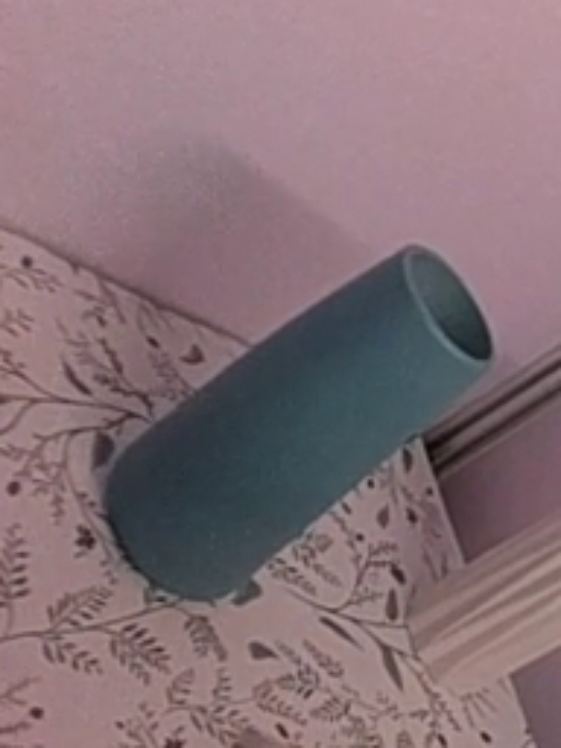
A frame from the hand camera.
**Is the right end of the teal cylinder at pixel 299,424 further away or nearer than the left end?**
Nearer

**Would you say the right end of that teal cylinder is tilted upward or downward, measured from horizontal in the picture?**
Up

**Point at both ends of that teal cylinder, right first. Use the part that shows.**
471,294 and 134,565

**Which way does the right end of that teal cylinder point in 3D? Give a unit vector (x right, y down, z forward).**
[0.71, -0.55, -0.44]

